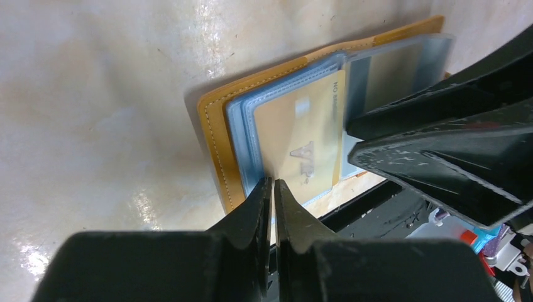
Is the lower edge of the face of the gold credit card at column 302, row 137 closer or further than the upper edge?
further

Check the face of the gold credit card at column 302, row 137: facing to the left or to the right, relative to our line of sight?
right

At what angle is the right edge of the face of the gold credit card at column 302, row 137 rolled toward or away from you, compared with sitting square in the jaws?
away by 31 deg

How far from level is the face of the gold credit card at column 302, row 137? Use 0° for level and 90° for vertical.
2 deg

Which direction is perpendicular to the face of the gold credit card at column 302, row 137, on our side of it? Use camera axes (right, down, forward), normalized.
[0.51, 0.49, -0.71]

